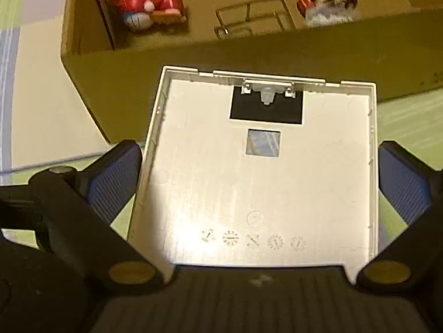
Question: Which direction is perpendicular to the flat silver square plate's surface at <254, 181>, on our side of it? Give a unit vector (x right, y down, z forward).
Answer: [-0.09, -0.32, -0.94]

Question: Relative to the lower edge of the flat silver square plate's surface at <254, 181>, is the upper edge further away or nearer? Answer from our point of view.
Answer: Further away.

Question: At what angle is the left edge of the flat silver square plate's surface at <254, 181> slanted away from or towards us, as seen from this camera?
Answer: 1° away.

